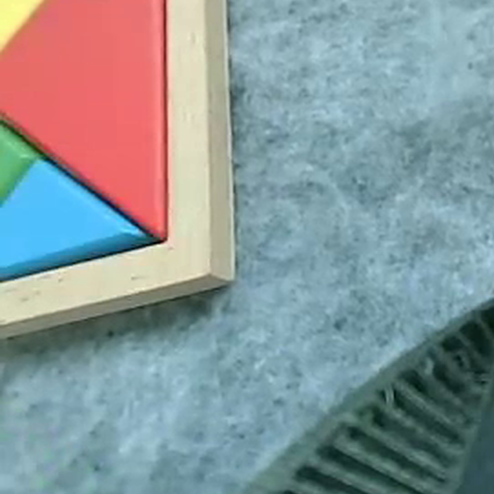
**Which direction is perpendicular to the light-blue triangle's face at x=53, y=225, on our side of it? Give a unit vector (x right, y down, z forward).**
x=-0.53, y=-0.22, z=-0.82

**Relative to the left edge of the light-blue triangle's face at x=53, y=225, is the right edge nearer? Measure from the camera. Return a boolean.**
true

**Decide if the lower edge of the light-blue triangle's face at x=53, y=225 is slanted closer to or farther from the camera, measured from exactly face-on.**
closer

